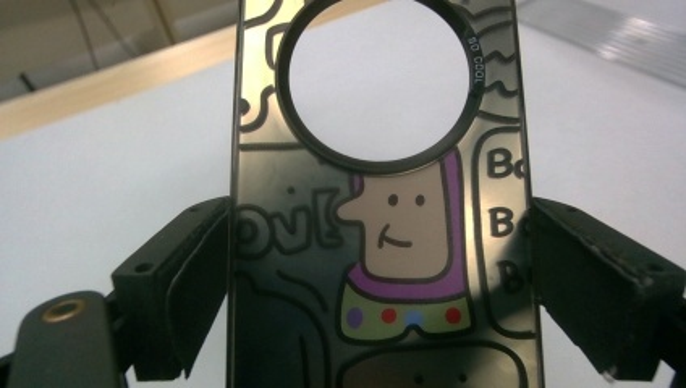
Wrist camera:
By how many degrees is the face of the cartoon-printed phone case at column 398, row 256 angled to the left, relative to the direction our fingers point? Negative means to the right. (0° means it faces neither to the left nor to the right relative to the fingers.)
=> -2
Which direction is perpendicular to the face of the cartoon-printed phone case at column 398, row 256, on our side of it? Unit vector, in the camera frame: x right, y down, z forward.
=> [0.03, -0.11, -0.99]
